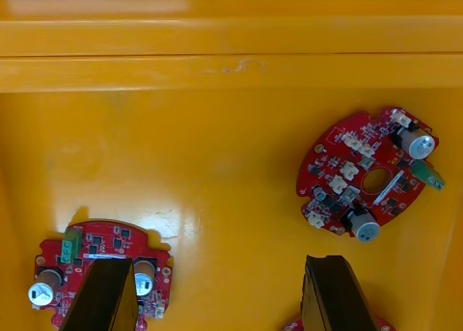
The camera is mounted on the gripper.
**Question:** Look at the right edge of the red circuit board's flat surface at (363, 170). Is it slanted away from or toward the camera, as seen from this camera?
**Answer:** away

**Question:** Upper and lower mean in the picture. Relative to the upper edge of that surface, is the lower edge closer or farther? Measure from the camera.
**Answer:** farther

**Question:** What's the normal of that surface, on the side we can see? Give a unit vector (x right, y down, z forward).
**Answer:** x=0.19, y=0.55, z=-0.81

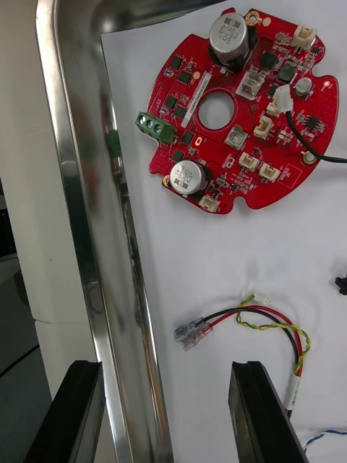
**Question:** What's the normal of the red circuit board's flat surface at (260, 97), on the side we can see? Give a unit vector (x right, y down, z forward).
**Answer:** x=-0.33, y=0.13, z=-0.94

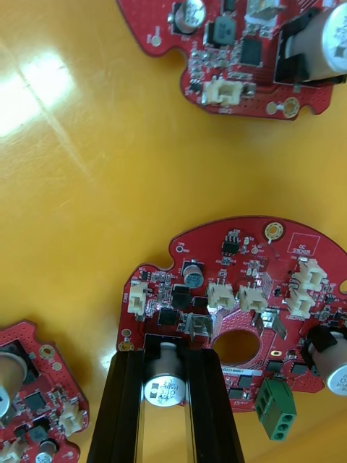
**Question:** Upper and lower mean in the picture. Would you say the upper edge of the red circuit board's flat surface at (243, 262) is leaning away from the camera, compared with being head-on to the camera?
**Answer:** no

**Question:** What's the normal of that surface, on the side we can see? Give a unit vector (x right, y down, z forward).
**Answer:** x=0.05, y=0.34, z=-0.94

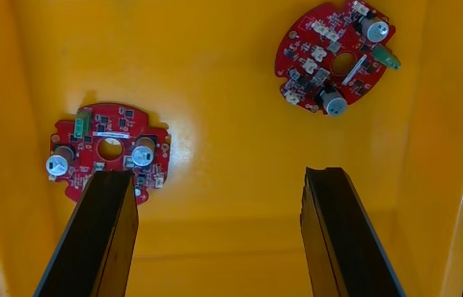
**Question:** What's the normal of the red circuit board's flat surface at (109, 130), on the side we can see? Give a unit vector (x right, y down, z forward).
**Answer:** x=0.08, y=0.51, z=-0.86

